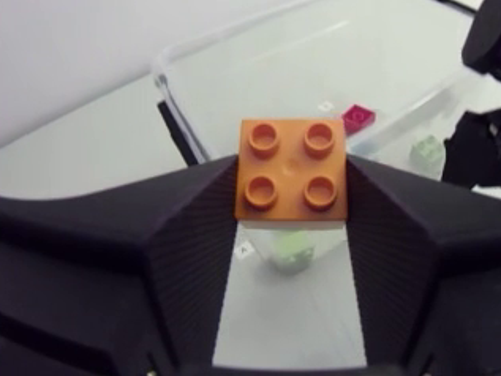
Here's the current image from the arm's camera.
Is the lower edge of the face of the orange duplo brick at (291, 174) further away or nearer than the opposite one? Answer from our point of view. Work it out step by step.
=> Normal (right, down, forward): x=-0.11, y=-0.18, z=-0.98
Result: Nearer
